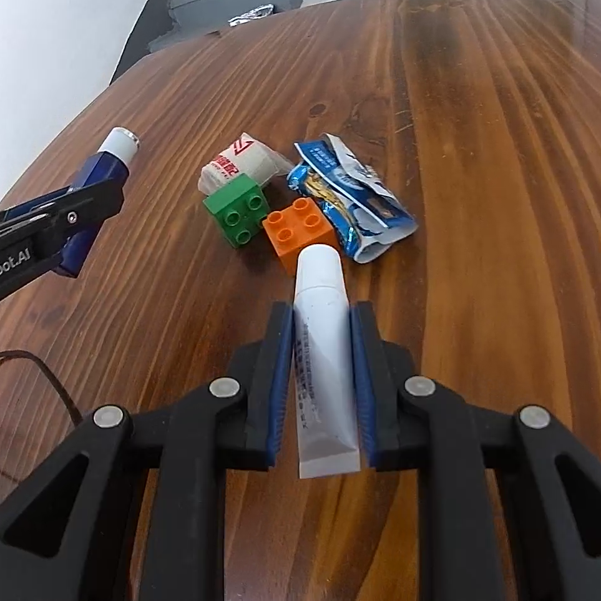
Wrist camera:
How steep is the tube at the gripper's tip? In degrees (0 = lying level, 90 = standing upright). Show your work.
Ends: lower 330,477; upper 316,244
Axis, upper to lower (right, down, forward): (0.02, 0.87, -0.50)
Up: (-0.30, -0.53, -0.79)
Result: 4°
